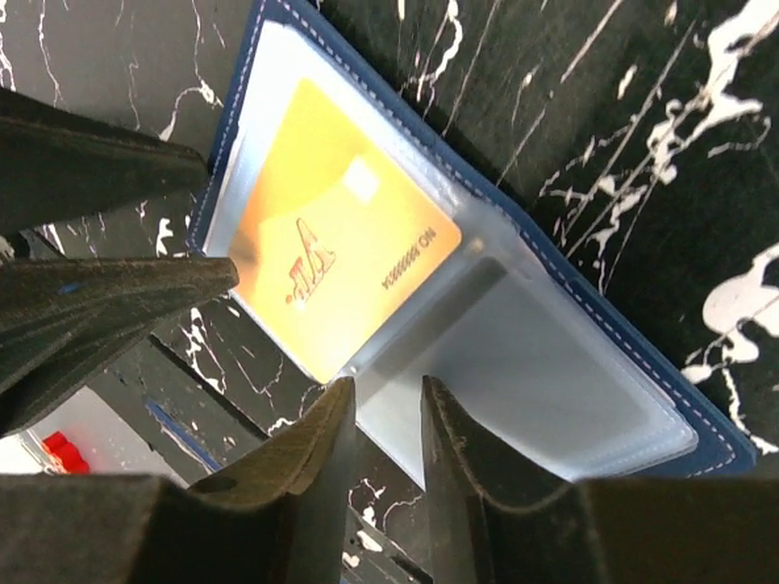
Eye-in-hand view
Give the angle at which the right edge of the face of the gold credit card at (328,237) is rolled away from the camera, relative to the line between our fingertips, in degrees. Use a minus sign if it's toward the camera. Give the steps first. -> Normal (right, down, forward): x=-0.57, y=0.42, z=-0.71
Line between the fingertips: x=1.00, y=0.00, z=-0.01
Result: -34
